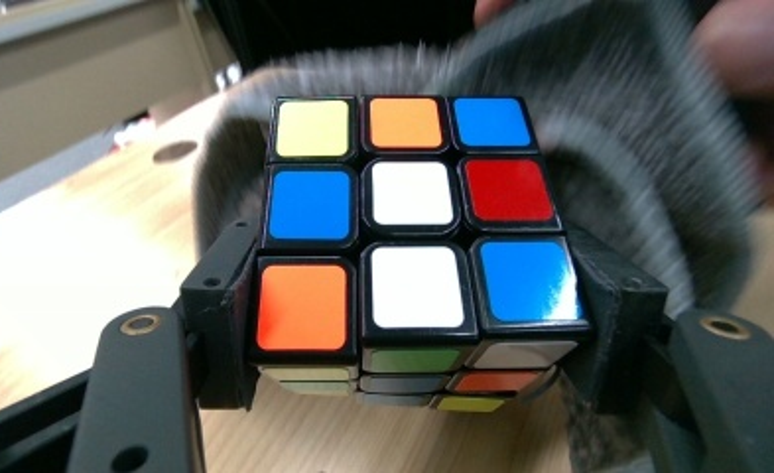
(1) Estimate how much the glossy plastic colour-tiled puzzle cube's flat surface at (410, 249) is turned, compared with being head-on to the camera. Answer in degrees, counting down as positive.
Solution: -26
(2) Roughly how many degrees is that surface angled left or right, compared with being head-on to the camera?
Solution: 5° right
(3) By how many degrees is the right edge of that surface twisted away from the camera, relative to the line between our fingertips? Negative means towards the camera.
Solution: -2
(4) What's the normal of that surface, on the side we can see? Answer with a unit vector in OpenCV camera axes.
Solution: x=0.04, y=-0.46, z=-0.89
